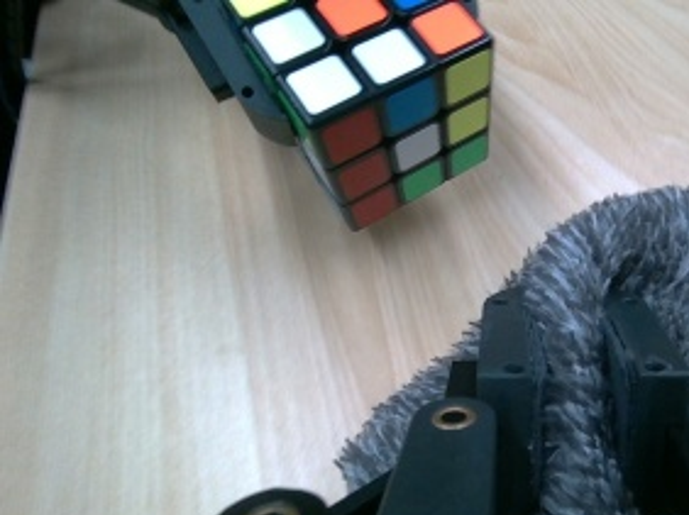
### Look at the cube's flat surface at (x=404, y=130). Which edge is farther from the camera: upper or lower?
lower

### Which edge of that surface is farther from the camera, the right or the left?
right

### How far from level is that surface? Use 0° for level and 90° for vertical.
80 deg

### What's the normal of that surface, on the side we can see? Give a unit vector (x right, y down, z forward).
[0.47, 0.71, -0.52]

